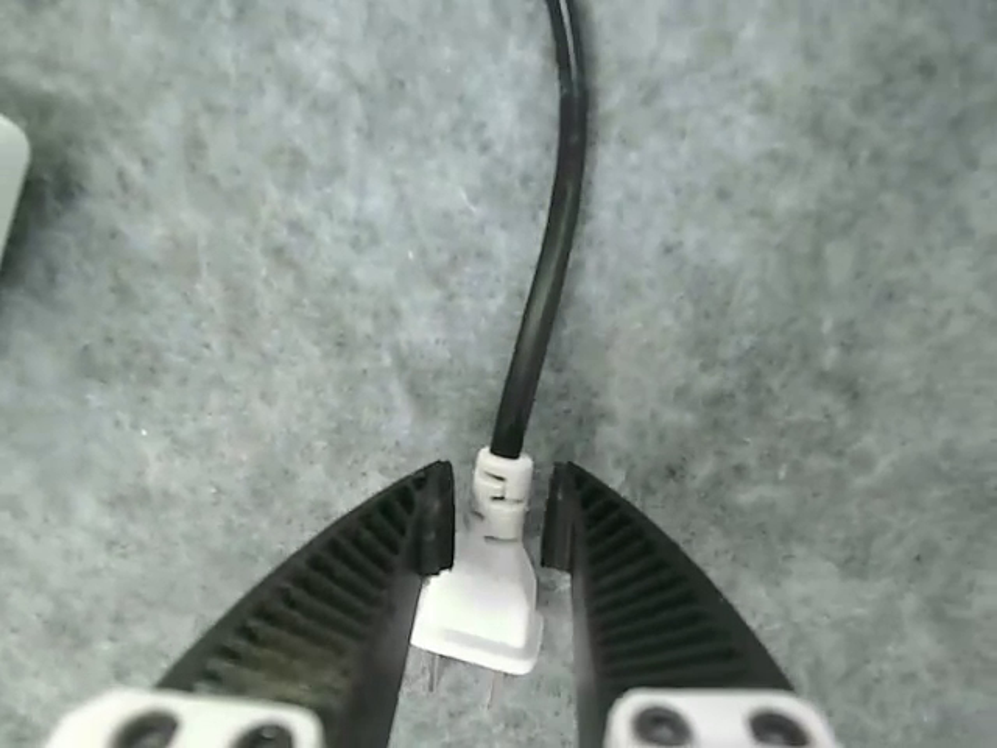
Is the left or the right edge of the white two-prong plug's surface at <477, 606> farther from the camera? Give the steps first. Normal (right, down, forward): x=-0.12, y=0.18, z=-0.98
Result: left
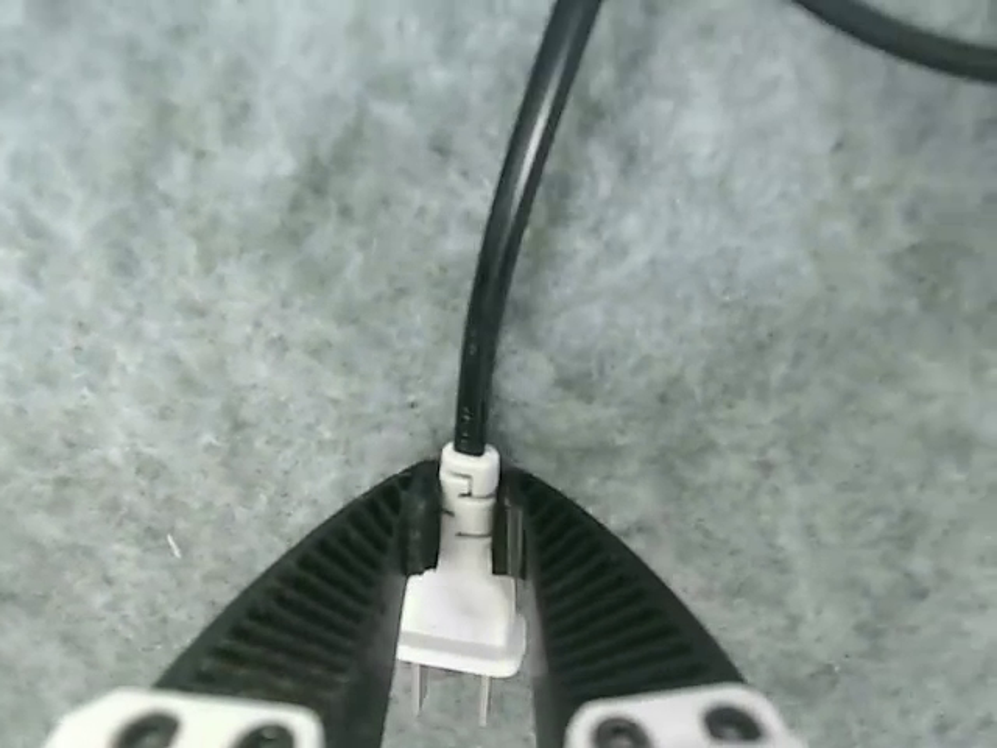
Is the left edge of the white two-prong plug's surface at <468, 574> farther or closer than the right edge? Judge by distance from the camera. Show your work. Normal (right, down, forward): x=-0.11, y=0.36, z=-0.93
Result: farther
